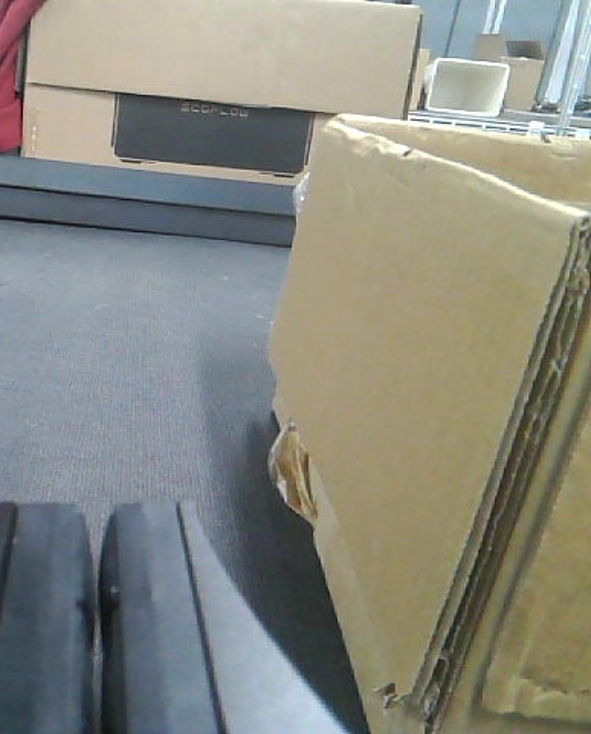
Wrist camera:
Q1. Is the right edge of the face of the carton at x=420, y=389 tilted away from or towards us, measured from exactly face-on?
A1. Towards.

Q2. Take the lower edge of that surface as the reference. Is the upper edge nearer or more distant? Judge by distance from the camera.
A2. More distant.

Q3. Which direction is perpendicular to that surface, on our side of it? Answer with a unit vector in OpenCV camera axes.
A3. [-0.97, -0.11, -0.22]

